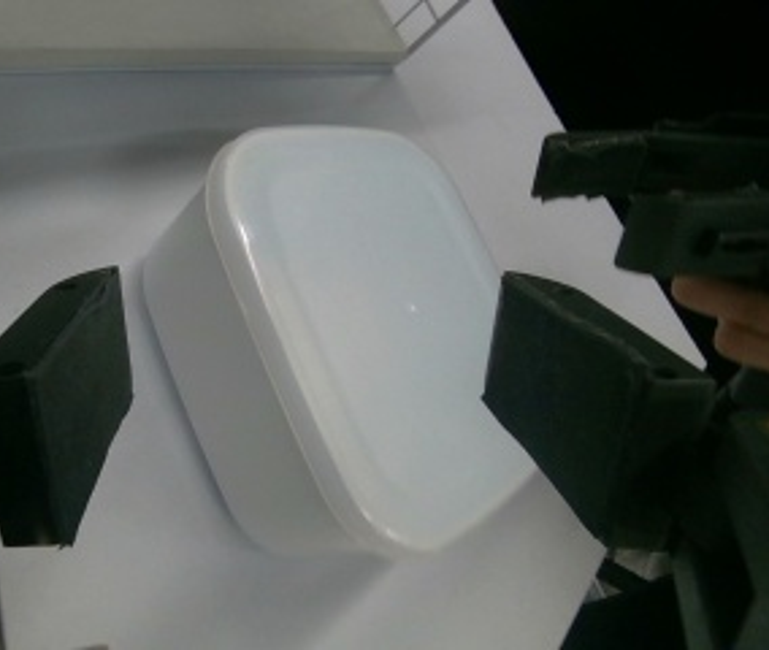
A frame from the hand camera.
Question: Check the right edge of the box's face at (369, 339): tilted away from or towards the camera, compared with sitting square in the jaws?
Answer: Away from the camera

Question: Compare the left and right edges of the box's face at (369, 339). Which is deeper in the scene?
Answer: The right edge

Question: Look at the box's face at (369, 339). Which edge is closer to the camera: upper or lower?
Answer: The lower edge

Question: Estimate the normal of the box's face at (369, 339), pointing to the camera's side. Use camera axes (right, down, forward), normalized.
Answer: [0.70, -0.33, -0.63]

